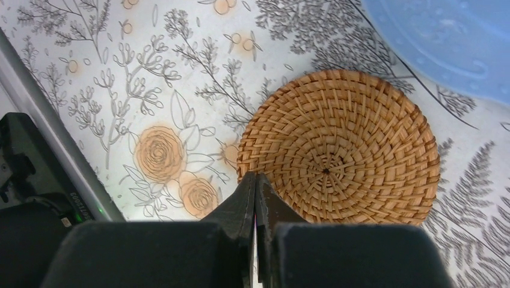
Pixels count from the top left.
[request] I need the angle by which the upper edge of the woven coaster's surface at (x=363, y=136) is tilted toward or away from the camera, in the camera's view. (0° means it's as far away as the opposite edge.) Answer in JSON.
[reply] {"direction": "toward", "degrees": 6}
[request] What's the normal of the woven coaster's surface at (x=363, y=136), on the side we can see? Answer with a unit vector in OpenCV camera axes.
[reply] x=-0.28, y=0.14, z=-0.95
